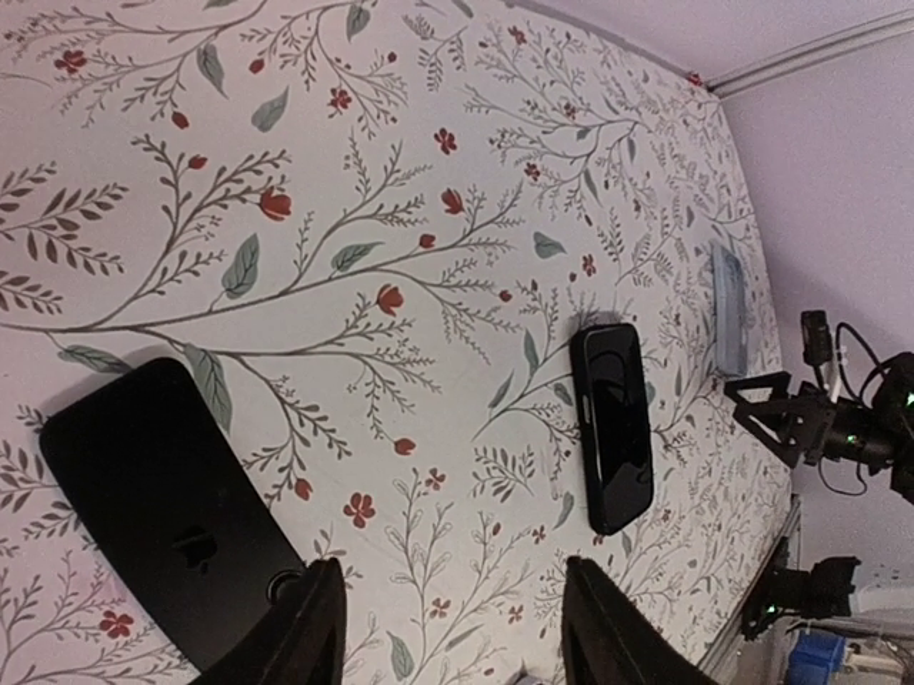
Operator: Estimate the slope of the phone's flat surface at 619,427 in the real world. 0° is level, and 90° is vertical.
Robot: 1°
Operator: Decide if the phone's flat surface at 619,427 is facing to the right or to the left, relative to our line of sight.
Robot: to the right
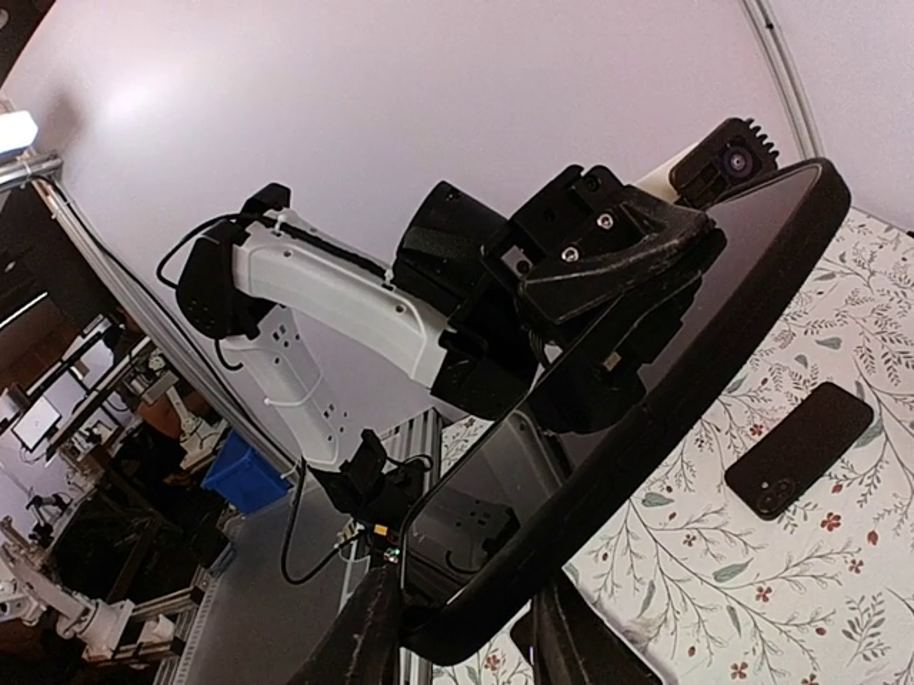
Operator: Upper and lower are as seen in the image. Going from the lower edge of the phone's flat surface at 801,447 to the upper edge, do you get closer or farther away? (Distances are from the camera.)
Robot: farther away
